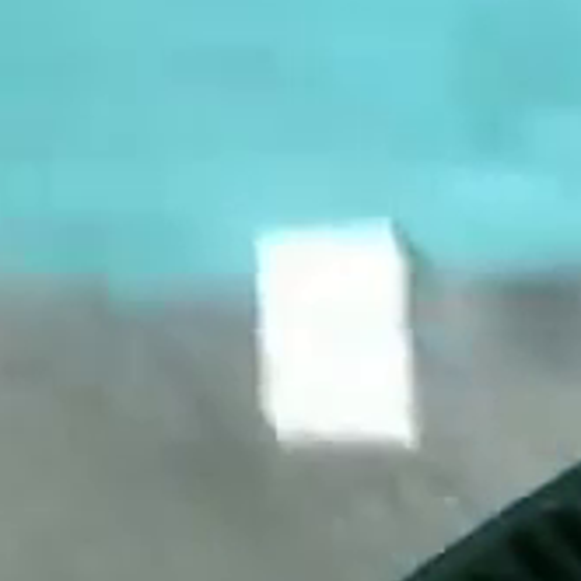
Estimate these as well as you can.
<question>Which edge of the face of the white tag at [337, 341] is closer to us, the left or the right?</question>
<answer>Right.</answer>
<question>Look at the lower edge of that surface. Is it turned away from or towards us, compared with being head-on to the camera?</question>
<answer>Away.</answer>
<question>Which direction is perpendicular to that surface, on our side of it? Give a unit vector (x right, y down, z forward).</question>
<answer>x=-0.29, y=0.56, z=-0.78</answer>
